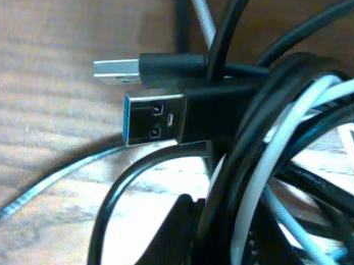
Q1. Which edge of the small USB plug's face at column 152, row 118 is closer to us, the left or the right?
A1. The left edge

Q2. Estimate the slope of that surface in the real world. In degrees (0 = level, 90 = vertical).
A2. 29 degrees

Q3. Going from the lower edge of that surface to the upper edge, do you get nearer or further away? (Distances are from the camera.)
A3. Nearer

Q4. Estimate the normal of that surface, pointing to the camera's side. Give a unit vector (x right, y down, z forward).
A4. (0.31, 0.52, -0.80)

